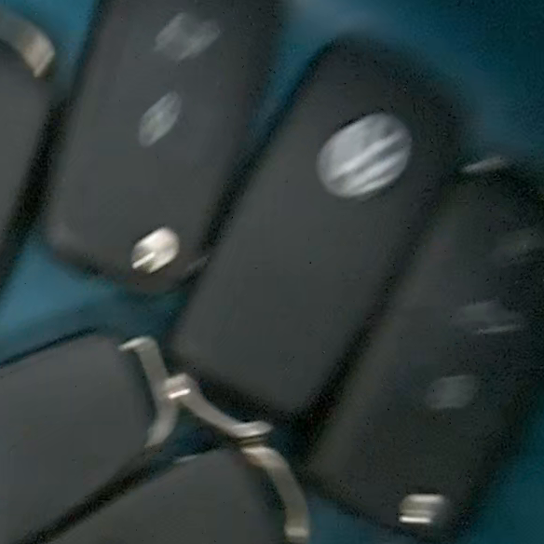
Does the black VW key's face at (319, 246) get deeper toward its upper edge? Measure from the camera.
Yes.

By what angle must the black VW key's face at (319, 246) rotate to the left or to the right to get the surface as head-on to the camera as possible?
Turn it 19 degrees left.

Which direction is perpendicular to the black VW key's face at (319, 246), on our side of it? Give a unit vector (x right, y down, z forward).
[0.27, -0.14, -0.95]

